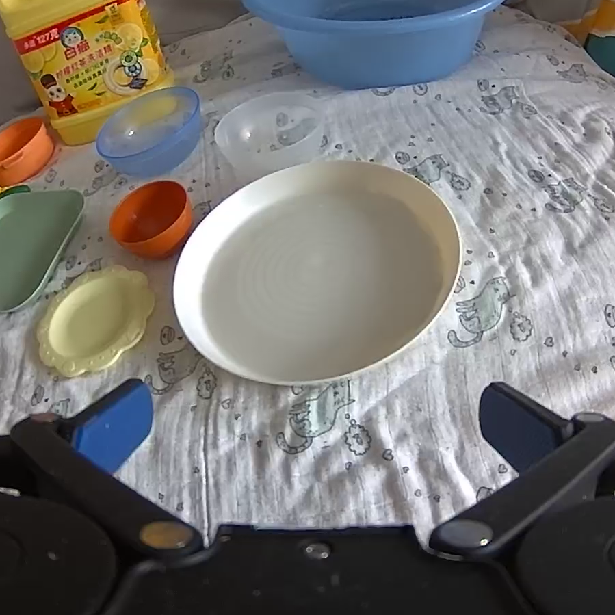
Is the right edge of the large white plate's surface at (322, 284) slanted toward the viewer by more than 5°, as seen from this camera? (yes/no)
Yes.
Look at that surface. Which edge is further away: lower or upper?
Upper.
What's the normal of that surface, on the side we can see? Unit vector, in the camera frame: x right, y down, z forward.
x=-0.22, y=-0.59, z=-0.78
